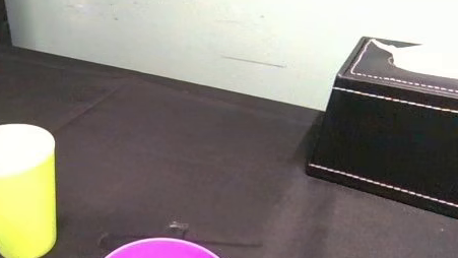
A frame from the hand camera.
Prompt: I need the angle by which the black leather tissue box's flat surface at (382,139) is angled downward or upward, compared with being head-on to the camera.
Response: 25° down.

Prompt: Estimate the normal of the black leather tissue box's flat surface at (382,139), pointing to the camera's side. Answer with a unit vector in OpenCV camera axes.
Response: (-0.37, 0.40, -0.84)

